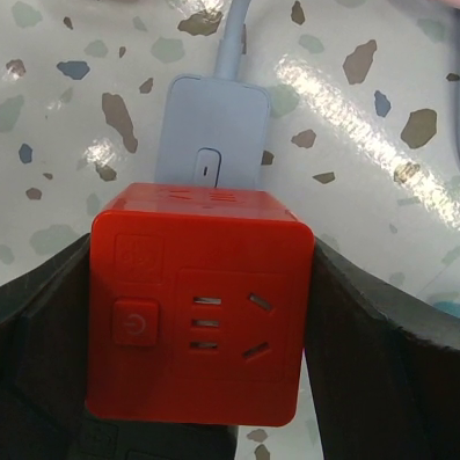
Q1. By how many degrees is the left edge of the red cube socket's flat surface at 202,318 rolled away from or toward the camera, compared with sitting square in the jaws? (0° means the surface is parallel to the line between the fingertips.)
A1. 0 deg

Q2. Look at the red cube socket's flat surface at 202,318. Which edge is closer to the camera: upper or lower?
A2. upper

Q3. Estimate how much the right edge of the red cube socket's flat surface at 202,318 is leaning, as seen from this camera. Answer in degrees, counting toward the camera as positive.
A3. 0

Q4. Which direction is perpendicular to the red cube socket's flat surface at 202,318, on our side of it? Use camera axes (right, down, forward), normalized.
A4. [0.06, 0.14, -0.99]

